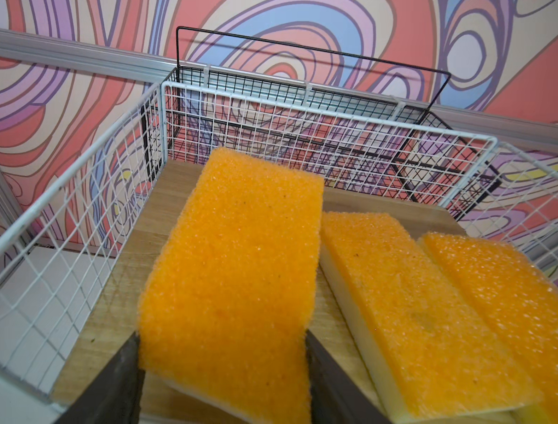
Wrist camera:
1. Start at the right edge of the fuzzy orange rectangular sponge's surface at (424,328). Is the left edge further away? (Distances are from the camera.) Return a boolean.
False
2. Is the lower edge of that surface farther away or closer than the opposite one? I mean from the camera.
Closer
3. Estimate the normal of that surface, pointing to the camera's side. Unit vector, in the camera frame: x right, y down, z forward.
(0.27, -0.73, -0.62)
